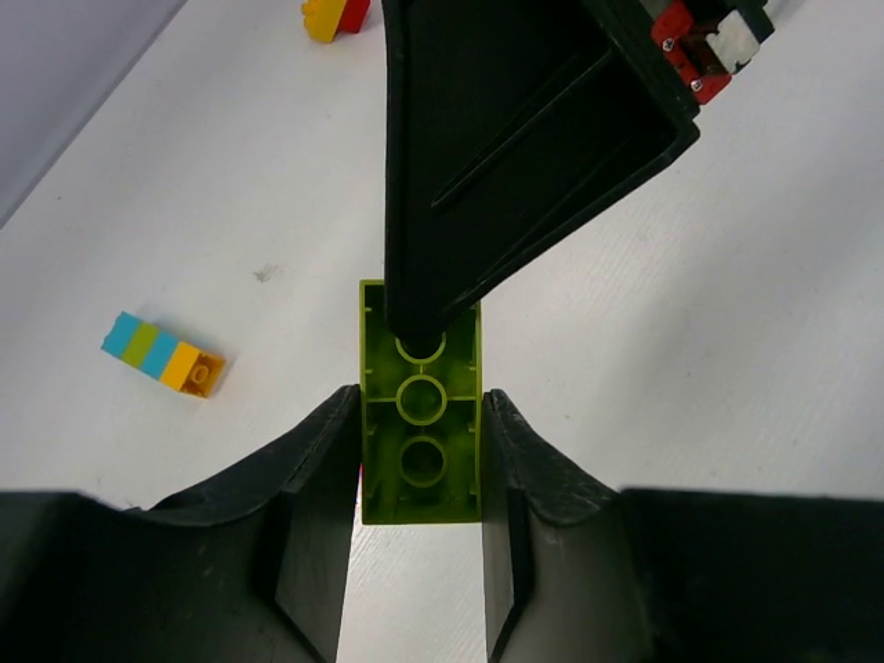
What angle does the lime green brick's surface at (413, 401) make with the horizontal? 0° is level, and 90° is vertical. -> 18°.
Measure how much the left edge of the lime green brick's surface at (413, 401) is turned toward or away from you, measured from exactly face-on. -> Away from me by 4°.
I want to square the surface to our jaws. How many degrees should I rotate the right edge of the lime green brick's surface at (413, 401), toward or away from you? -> Turn it away from me by 2°.
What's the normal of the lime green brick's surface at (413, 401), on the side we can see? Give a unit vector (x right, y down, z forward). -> x=-0.02, y=-0.02, z=-1.00
